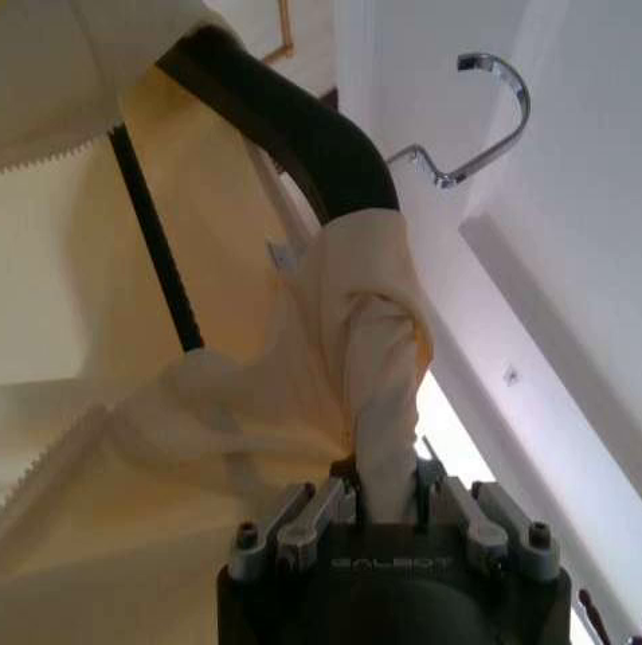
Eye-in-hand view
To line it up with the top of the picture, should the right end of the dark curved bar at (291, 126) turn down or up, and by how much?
turn it up by 39°
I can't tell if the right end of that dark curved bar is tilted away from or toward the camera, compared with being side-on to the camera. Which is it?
toward the camera
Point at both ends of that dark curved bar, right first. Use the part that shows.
(395, 211) and (169, 27)
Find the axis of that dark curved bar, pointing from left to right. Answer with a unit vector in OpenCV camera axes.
(0.77, 0.55, -0.34)
